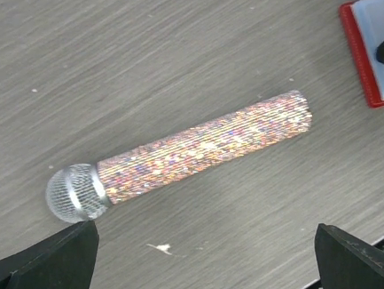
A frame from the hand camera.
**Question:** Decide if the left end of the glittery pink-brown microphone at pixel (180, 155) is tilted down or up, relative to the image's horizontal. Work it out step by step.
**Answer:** Ends: left (49, 207); right (307, 105)
Result: Down.

